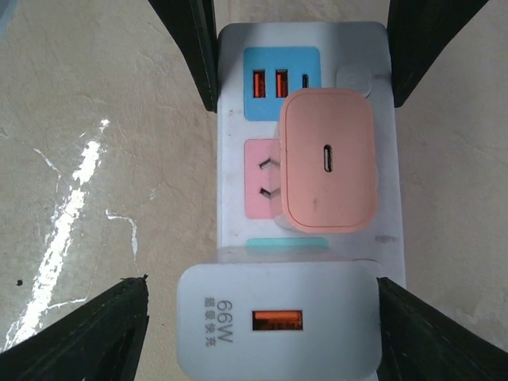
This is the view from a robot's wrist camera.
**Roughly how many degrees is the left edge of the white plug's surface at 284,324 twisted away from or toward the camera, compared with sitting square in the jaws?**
2° toward the camera.

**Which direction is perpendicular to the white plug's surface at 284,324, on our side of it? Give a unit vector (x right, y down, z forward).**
x=0.02, y=-0.11, z=-0.99

